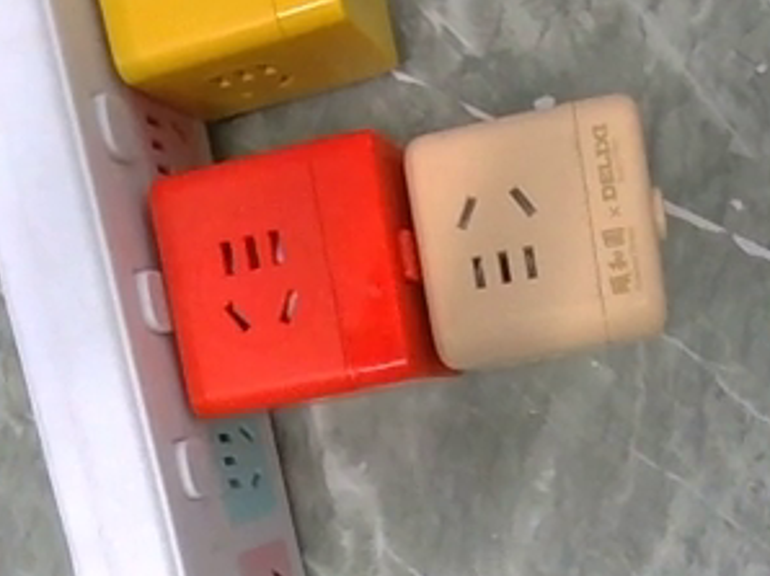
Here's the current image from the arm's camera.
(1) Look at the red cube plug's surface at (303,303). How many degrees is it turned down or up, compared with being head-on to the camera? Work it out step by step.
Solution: Normal (right, down, forward): (-0.25, -0.04, -0.97)
Result: up by 2°
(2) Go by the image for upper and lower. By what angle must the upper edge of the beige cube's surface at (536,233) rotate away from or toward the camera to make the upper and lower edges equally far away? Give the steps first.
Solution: Normal (right, down, forward): (-0.21, -0.07, -0.98)
Result: turn it toward the camera by 7°
